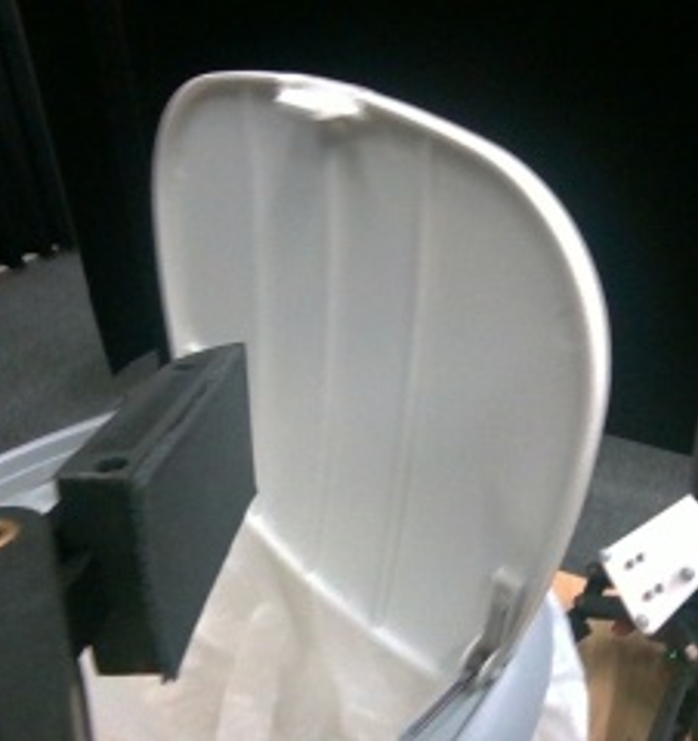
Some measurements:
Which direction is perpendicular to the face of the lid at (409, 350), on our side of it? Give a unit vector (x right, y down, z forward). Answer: (-0.74, 0.32, -0.59)
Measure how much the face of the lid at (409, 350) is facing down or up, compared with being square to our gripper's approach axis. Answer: 8 degrees down
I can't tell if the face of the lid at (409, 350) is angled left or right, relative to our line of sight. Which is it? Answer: left
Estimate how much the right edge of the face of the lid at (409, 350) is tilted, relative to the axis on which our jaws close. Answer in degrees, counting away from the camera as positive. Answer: -43
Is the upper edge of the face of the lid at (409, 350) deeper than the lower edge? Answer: nope
